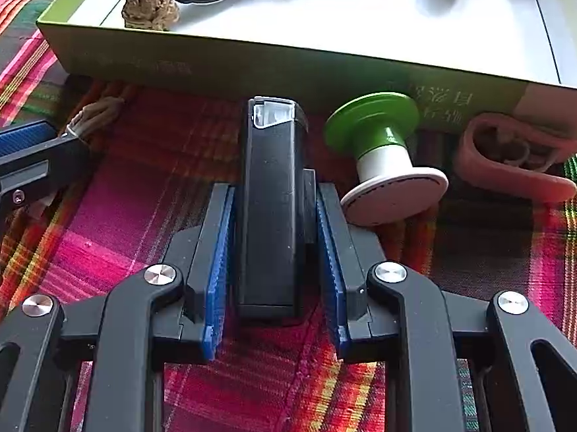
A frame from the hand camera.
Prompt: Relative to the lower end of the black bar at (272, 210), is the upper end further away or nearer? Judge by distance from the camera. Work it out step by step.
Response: Ends: upper (270, 97); lower (274, 323)
Axis, lower to upper (right, down, forward): x=-0.03, y=-0.95, z=0.30
Result: Further away.

